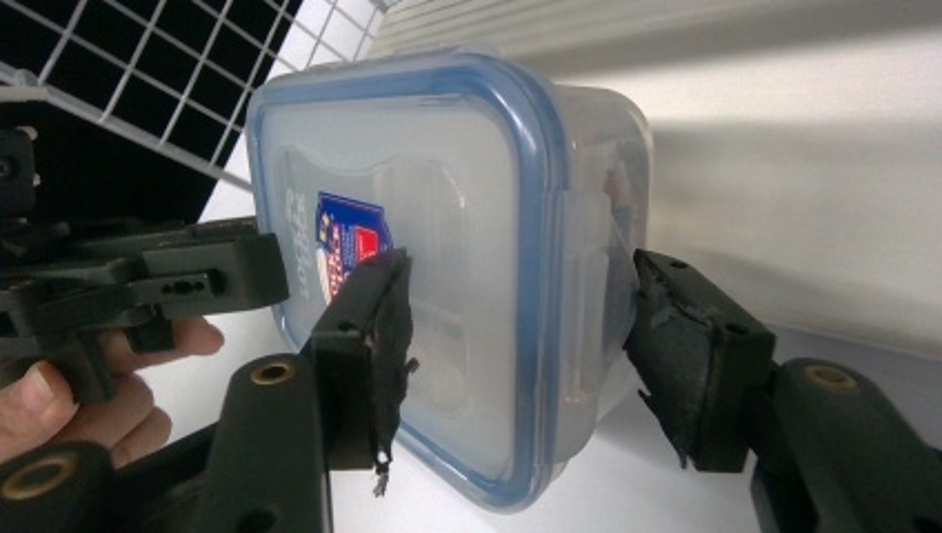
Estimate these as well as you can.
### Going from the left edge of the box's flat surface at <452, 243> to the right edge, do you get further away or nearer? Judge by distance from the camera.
Nearer

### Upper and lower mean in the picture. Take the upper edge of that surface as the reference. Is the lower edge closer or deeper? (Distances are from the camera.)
Deeper

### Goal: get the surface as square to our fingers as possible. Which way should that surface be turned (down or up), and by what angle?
Turn it 2 degrees down

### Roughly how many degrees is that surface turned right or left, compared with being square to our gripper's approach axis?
45 degrees left

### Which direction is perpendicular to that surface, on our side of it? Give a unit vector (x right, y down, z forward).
(-0.71, 0.18, -0.68)

